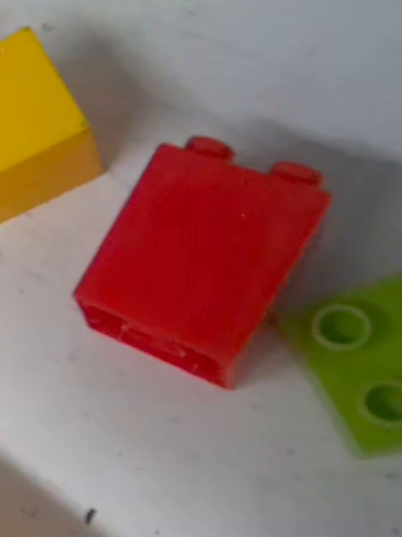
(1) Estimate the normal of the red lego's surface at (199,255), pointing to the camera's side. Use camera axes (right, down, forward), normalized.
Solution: x=0.00, y=-0.26, z=-0.97
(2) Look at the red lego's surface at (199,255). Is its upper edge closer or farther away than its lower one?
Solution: Farther away.
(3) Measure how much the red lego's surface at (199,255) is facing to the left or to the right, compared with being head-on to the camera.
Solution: 0°.
